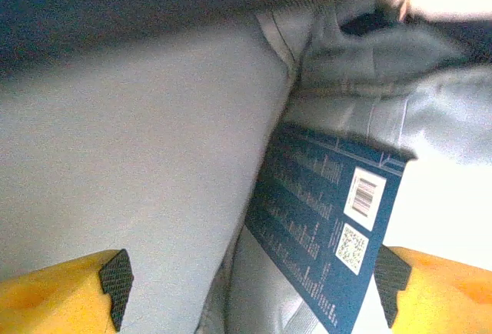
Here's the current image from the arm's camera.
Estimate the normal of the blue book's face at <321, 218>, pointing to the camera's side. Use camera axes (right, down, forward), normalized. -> x=-0.84, y=-0.19, z=-0.50
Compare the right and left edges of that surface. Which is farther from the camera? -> The left edge
